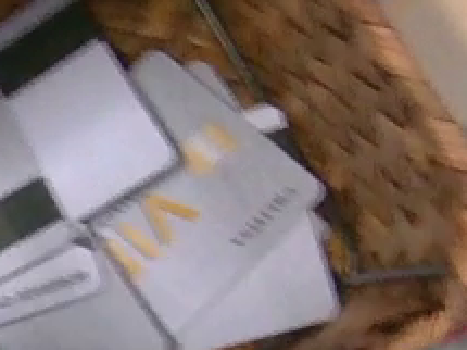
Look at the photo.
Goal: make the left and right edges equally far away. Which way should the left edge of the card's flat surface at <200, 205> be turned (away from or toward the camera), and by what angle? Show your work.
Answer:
Normal (right, down, forward): x=0.17, y=-0.15, z=-0.97
Result: turn it away from the camera by 9°
